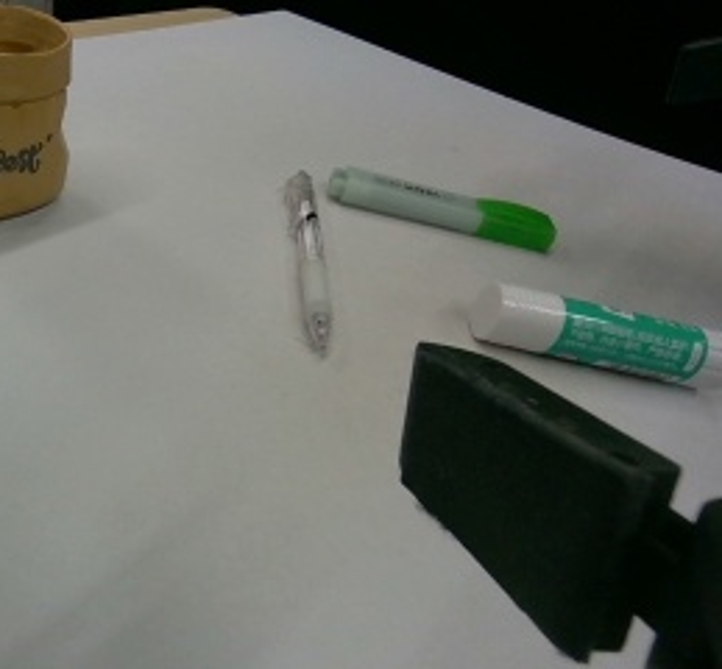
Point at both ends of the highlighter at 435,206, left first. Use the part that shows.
329,182 and 556,234

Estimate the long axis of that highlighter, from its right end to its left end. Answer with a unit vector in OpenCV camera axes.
[-0.93, -0.25, -0.27]

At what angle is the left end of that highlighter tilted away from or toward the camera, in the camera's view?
Toward the camera by 19°.

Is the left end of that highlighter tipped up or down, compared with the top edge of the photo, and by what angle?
Up by 13°.

